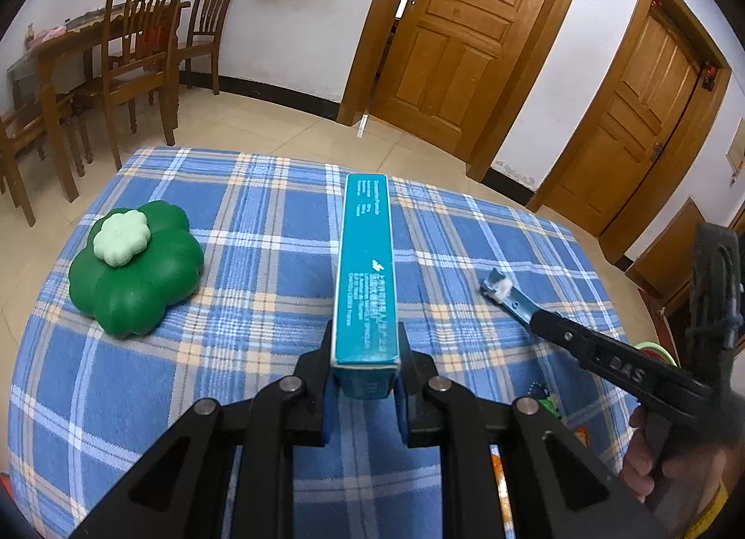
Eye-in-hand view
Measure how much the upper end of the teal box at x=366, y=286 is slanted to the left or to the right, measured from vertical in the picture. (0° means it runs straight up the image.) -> 1 deg right.
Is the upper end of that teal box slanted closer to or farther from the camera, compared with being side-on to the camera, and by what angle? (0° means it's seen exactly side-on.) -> 36 deg farther.
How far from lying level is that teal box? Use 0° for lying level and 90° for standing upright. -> 5 deg.
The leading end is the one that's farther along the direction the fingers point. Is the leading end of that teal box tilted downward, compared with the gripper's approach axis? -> No.
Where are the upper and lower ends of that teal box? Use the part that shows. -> x=368, y=174 and x=364, y=399
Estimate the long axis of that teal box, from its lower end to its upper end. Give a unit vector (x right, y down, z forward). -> x=0.00, y=-0.83, z=0.56
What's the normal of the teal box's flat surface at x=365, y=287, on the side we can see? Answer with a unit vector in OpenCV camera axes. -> x=0.05, y=-0.57, z=-0.82
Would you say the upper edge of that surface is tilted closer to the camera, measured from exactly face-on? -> No.
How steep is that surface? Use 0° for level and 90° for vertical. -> 14 deg.
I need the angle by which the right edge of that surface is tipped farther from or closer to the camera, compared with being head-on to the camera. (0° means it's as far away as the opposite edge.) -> 2 deg farther.
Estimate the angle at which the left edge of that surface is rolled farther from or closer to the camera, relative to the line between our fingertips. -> 2 deg closer.
